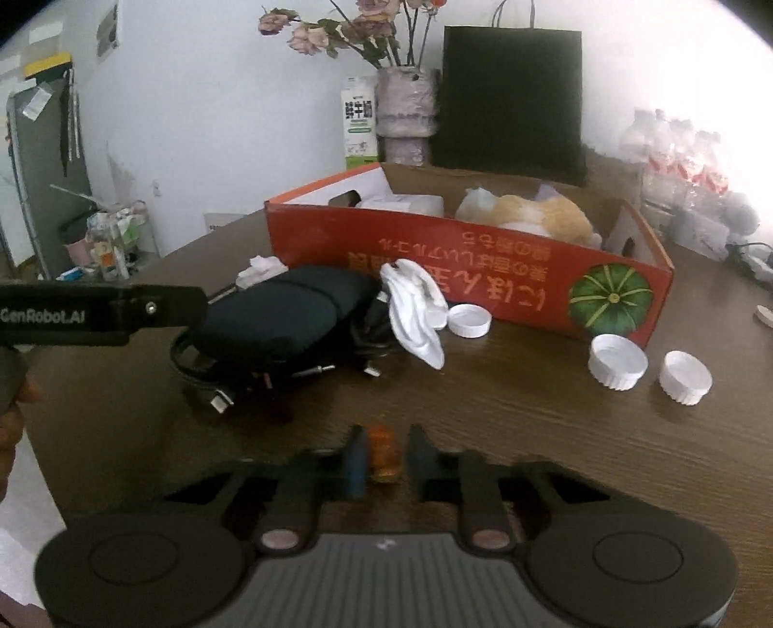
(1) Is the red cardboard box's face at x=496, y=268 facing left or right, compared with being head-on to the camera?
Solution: Left.
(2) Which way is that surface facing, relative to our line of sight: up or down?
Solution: Down.
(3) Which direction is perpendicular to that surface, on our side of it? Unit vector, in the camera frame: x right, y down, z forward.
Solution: (-0.44, 0.52, -0.73)
